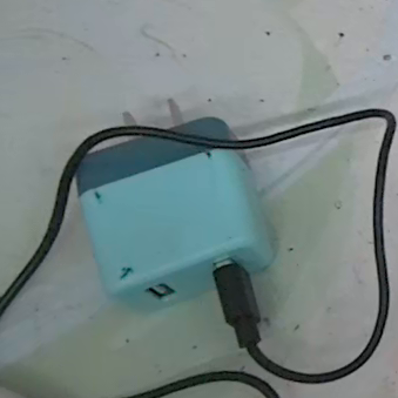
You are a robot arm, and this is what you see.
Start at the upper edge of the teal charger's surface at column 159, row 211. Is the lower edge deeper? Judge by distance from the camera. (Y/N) N
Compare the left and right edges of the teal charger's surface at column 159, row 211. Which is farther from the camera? the left edge
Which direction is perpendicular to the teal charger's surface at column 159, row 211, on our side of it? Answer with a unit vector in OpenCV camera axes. x=-0.31, y=-0.33, z=-0.89
